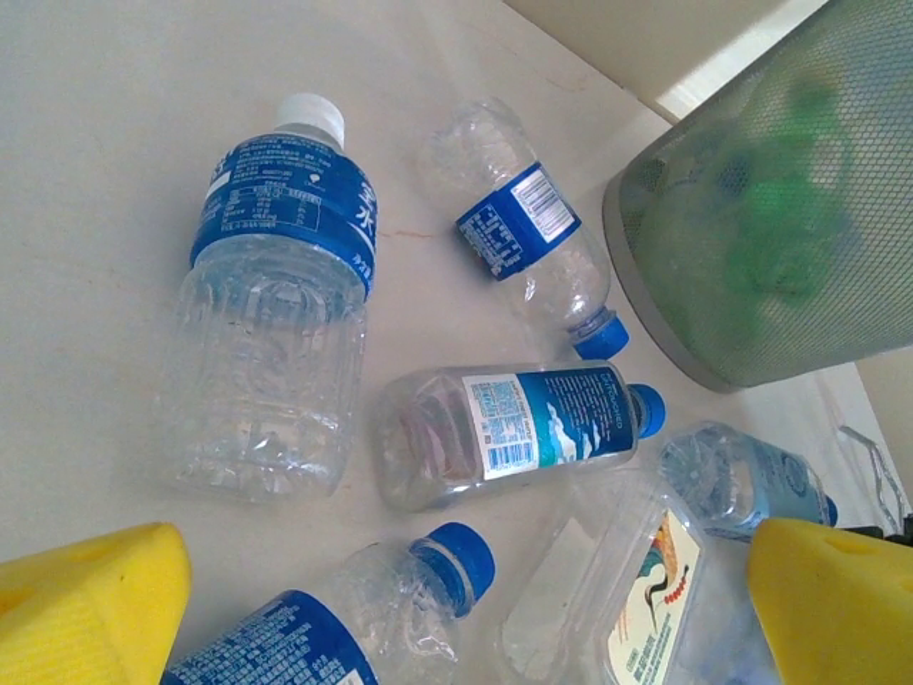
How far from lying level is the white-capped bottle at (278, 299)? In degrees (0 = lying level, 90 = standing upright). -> 4 degrees
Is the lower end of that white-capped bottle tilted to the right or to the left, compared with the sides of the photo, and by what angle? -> left by 9 degrees
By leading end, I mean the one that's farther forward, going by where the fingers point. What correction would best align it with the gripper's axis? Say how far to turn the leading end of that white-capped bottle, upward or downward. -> turn it down by 41 degrees
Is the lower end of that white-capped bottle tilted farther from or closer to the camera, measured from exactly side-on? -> closer
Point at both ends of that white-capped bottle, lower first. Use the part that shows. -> (249, 501) and (310, 93)
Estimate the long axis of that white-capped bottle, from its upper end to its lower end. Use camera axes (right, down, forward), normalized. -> x=-0.01, y=0.92, z=-0.40
